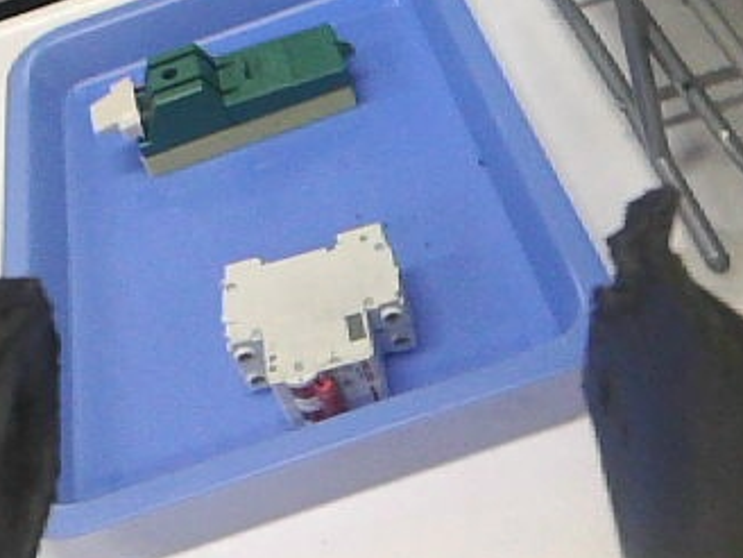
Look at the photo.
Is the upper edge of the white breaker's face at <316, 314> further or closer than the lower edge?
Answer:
Further
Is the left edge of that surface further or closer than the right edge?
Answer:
Further
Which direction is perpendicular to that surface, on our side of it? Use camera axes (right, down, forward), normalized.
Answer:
(-0.21, -0.58, -0.79)
